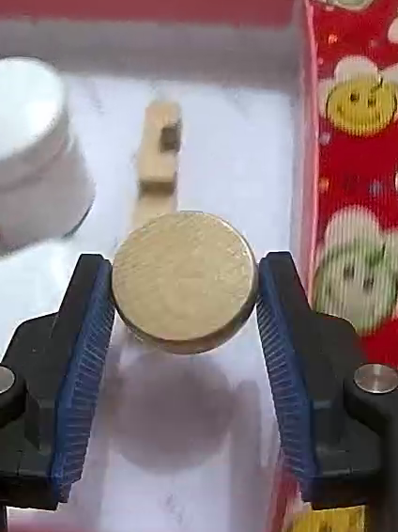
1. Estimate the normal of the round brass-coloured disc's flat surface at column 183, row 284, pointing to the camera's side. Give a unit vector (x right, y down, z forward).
[-0.05, -0.36, -0.93]
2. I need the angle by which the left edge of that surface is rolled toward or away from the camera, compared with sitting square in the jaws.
Away by 4 degrees.
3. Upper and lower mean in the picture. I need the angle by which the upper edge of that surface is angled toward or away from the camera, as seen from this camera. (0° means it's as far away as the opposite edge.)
Away by 20 degrees.
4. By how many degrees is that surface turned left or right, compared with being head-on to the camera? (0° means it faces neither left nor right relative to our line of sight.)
Left by 4 degrees.
